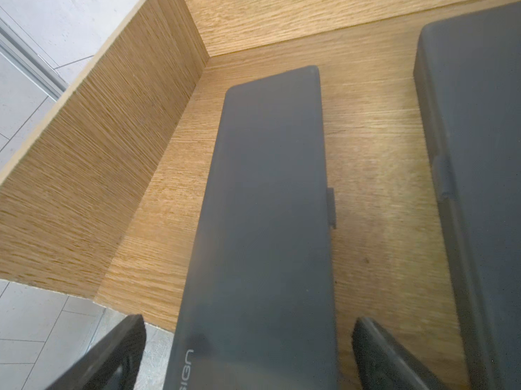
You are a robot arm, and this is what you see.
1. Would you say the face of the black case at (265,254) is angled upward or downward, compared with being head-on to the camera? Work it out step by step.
Normal (right, down, forward): (-0.31, -0.49, -0.81)
Result: Upward.
